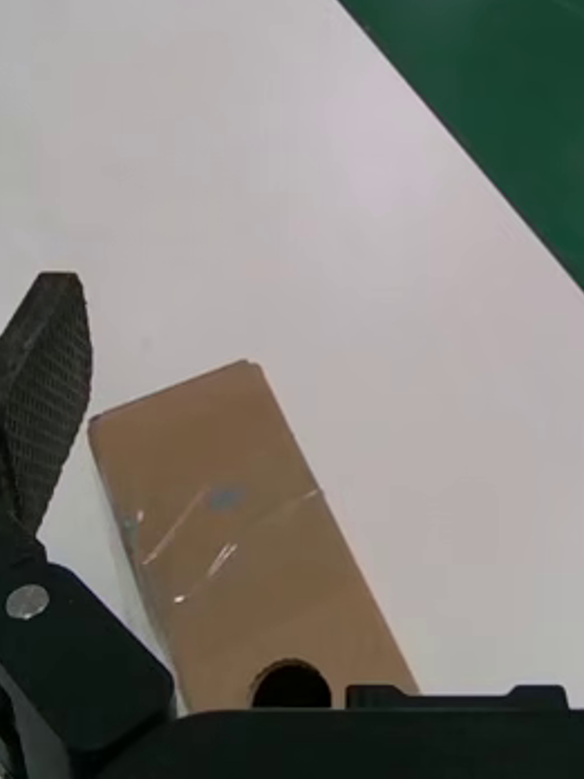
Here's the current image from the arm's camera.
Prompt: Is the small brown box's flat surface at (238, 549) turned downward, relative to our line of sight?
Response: No.

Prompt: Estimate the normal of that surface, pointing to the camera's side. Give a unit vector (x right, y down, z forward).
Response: [0.01, -0.50, -0.87]

